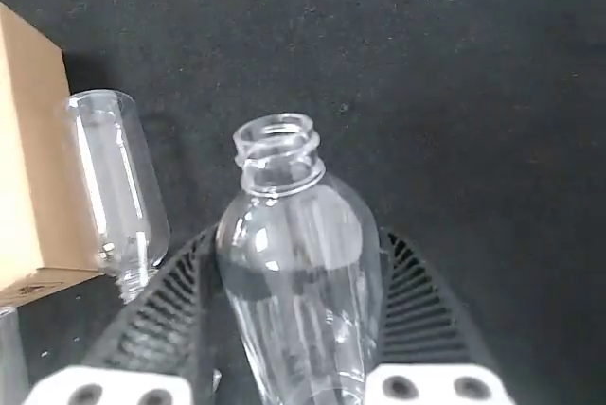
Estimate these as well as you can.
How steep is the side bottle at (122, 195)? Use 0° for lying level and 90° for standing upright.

4°

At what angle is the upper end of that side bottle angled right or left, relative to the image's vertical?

left by 13°

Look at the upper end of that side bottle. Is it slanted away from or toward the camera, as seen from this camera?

away

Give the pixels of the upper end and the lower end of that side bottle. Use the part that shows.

(97, 89) and (146, 297)

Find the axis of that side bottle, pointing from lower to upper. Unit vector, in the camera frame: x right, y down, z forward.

x=-0.30, y=-0.94, z=0.16

